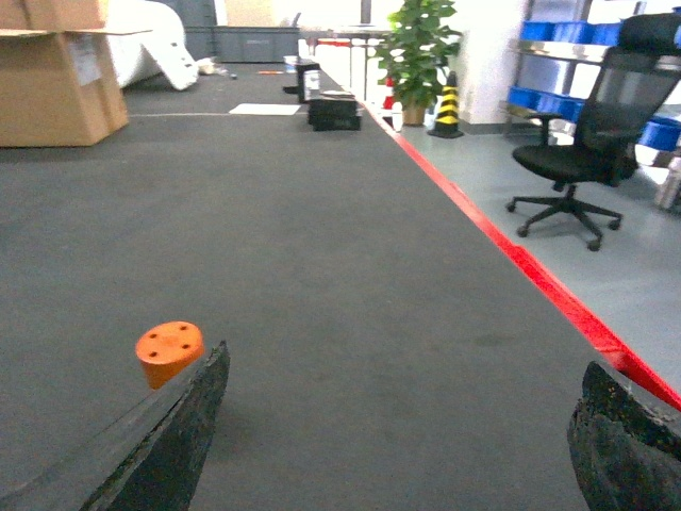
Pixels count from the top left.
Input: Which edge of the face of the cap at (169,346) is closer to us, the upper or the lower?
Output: Lower.
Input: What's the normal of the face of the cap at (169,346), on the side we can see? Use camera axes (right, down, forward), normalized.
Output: [0.02, -0.85, -0.52]
